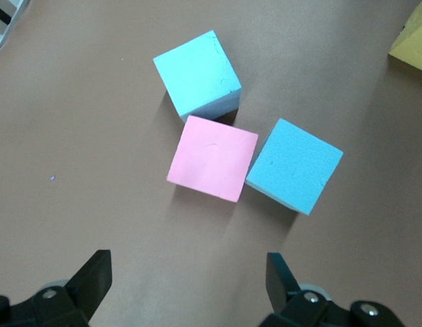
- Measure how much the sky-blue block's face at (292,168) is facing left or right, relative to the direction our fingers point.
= Left by 4°.
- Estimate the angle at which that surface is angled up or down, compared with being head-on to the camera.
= Up by 4°.
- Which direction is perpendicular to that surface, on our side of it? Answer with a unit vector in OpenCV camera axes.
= x=-0.05, y=-0.09, z=-0.99
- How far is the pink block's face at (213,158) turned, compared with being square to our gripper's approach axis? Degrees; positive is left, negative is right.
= 4
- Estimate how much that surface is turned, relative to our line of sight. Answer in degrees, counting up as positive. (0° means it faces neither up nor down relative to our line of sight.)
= 6
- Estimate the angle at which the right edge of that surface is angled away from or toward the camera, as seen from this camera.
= Toward by 2°.
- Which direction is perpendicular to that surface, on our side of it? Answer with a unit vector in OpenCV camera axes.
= x=-0.05, y=-0.09, z=-0.99
